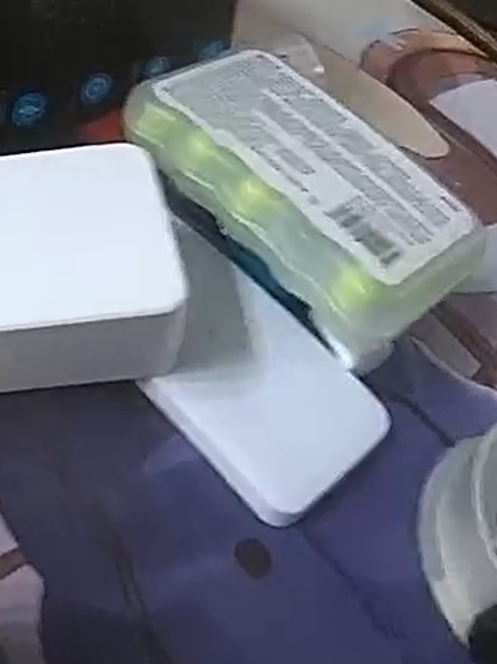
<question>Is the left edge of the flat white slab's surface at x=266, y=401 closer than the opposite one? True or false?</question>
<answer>true</answer>
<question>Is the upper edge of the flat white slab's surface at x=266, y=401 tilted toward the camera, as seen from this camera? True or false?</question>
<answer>false</answer>
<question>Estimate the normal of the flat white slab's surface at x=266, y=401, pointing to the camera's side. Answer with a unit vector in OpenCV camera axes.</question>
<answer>x=0.26, y=-0.59, z=-0.76</answer>
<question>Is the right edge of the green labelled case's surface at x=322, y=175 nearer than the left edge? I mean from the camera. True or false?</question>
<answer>false</answer>
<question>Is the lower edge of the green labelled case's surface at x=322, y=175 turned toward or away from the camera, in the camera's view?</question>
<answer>toward</answer>
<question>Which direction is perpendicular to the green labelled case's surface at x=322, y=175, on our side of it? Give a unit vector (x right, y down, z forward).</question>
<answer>x=0.28, y=-0.62, z=-0.73</answer>
